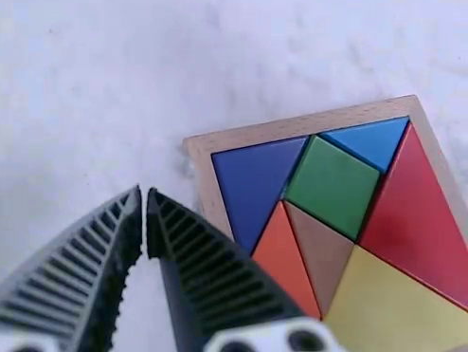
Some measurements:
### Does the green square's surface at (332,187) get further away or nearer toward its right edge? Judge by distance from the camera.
Further away

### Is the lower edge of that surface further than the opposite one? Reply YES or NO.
NO

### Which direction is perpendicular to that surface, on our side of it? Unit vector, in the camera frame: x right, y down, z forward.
(0.26, -0.24, -0.93)

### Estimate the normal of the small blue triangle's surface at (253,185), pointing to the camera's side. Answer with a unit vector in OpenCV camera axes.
(0.23, -0.26, -0.94)

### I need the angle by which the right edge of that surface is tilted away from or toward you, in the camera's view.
16° away

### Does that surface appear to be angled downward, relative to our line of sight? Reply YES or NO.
NO

